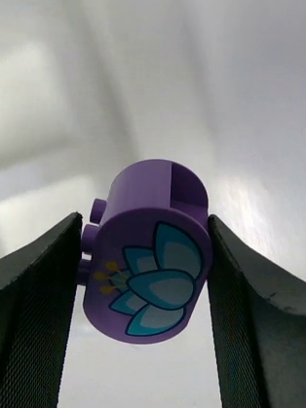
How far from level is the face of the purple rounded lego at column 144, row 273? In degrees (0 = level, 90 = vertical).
20°
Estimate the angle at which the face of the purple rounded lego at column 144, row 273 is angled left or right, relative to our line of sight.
8° left
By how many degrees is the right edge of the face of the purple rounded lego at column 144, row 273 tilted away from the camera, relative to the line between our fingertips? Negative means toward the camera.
-3
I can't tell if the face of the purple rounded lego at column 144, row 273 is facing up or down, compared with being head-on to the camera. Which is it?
down
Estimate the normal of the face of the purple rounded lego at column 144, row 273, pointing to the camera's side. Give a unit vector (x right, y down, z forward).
[-0.08, 0.53, -0.84]
